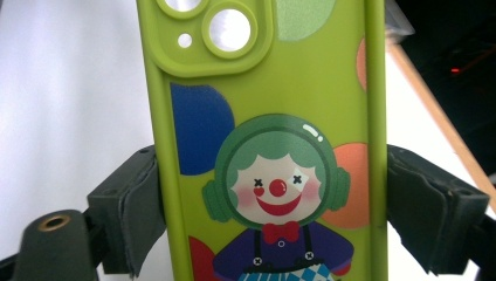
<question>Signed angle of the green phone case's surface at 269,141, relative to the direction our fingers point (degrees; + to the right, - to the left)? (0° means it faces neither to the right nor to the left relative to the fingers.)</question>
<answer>0</answer>
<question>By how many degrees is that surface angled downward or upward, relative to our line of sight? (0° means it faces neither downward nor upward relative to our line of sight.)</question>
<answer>Down by 8 degrees.</answer>
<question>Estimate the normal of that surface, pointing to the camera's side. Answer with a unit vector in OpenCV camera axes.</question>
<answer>x=0.01, y=0.14, z=-0.99</answer>
